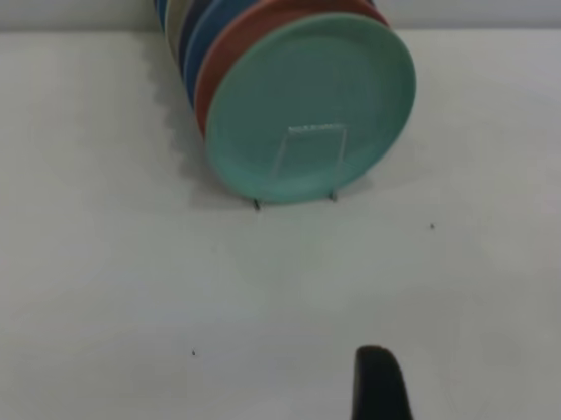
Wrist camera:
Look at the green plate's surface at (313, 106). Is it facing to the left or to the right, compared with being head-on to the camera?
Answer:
Right.
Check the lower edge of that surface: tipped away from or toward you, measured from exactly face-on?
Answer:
Away.
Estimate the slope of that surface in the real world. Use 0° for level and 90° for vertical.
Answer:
85 deg.
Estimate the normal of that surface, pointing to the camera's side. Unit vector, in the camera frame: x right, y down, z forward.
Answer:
(0.27, 0.71, -0.65)
